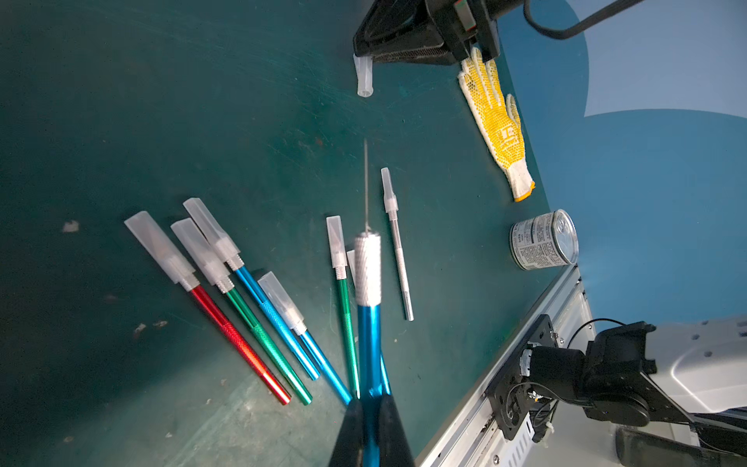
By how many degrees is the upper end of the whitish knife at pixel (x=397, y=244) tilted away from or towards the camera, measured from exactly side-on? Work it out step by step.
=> Ends: upper (x=384, y=167); lower (x=410, y=321)
Axis, lower to upper (right, down, forward): [-0.18, -0.98, 0.07]
Result: Away from the camera by 1 degree
